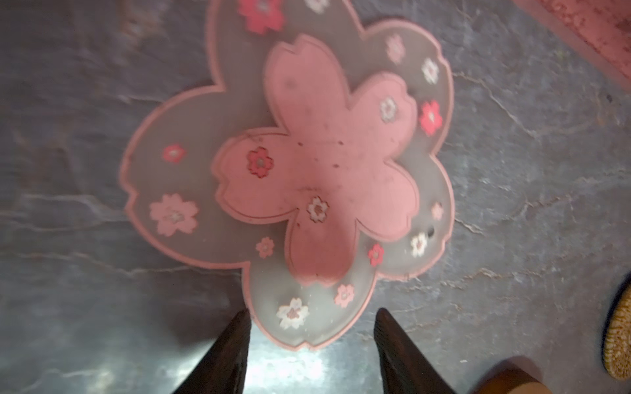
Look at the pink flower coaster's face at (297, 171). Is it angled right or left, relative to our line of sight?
Right.
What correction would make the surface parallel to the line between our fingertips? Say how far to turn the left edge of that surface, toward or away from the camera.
Turn it 19 degrees away from the camera.
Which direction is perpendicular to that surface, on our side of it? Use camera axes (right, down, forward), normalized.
x=0.34, y=0.11, z=-0.94
